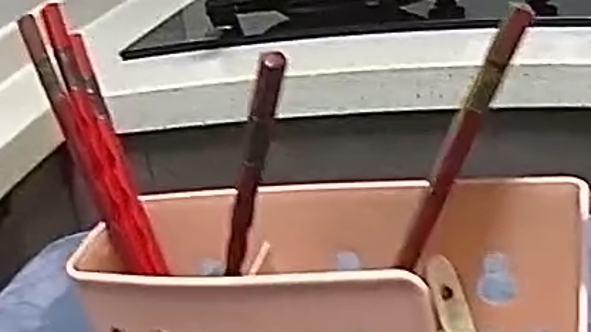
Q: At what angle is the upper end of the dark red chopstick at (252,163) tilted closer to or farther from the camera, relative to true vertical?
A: 23° closer to the camera.
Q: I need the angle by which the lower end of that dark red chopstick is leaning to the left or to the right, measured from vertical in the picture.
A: 11° to the left.
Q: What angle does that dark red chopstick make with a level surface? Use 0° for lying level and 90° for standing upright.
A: 62°.
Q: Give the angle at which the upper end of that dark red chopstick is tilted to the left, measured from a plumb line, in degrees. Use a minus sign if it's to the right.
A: -18
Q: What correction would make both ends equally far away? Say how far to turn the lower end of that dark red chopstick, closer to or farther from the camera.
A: Turn it 44° closer to the camera.
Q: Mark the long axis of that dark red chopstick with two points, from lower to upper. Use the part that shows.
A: (232,276) and (276,50)
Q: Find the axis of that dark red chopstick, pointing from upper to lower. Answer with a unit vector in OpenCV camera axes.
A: [-0.17, 0.71, 0.68]
